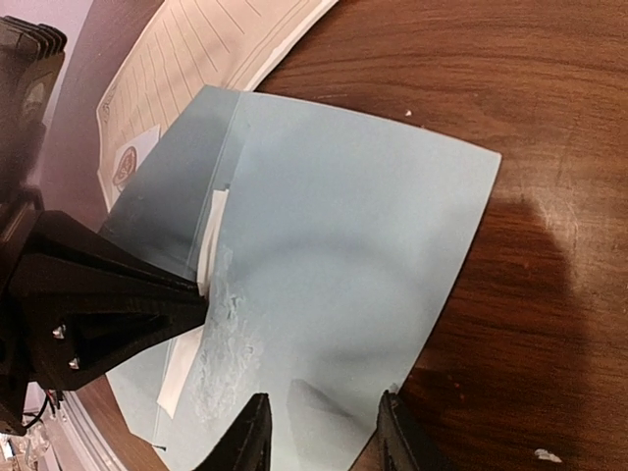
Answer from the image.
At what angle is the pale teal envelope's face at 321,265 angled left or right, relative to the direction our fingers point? 35° left
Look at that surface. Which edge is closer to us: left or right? the right edge
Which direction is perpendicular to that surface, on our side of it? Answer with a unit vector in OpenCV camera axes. [-0.54, -0.07, -0.84]
